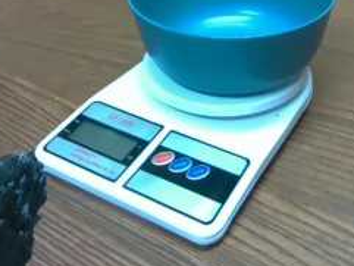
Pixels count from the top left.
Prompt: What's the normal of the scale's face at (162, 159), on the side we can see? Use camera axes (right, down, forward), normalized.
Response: x=-0.12, y=-0.69, z=-0.71

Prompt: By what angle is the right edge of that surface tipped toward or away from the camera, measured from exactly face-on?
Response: toward by 11 degrees

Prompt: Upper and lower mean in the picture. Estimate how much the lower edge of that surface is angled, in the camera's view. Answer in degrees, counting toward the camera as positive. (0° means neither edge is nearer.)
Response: 41

